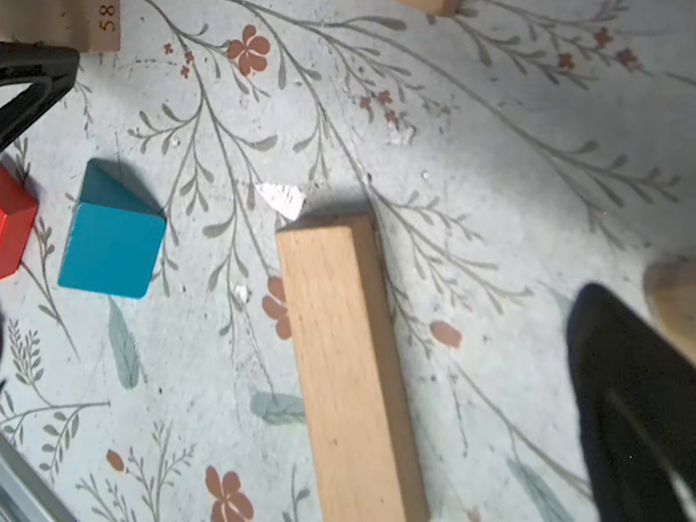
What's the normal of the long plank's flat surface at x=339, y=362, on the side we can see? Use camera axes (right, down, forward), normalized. (-0.41, 0.31, -0.86)
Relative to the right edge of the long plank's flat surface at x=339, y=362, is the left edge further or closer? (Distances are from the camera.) further
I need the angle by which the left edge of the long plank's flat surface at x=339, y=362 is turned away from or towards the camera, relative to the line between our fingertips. away by 30 degrees
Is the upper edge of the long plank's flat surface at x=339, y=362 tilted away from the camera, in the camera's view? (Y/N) N
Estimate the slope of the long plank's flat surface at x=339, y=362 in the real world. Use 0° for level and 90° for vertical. 1 degree
